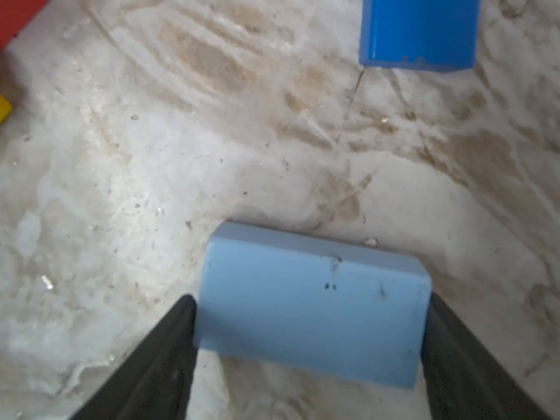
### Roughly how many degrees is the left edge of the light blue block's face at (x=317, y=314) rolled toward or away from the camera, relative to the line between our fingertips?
Away from the camera by 1 deg

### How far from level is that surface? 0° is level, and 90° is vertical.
8 deg

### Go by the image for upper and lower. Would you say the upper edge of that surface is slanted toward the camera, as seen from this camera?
Yes

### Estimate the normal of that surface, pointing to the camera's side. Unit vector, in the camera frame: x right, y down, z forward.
x=-0.10, y=0.18, z=-0.98

